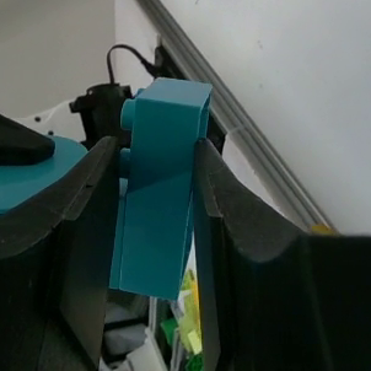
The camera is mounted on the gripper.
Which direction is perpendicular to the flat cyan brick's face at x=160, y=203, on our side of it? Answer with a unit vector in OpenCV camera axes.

[-0.13, 0.41, -0.90]

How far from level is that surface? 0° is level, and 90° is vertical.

60 deg

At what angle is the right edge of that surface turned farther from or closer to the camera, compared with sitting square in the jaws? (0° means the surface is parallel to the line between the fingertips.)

Closer by 8 deg

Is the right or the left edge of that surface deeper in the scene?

Left

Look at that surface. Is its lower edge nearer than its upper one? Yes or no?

No

